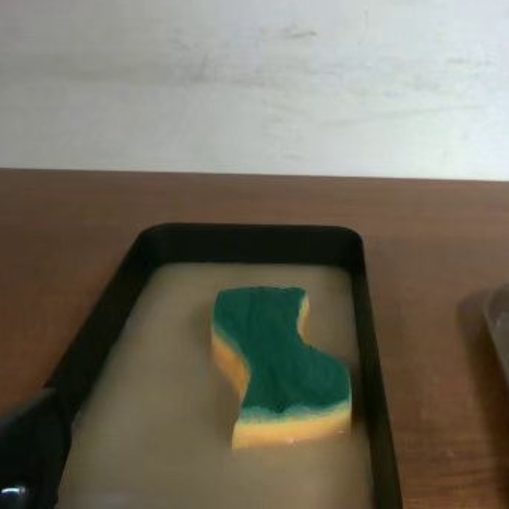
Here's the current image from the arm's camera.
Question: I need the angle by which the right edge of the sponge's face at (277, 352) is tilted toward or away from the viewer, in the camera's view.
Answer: Toward by 2 deg

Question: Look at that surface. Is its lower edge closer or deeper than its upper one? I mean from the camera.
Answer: Closer

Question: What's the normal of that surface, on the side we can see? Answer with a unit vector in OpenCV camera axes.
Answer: (-0.05, -0.84, -0.55)

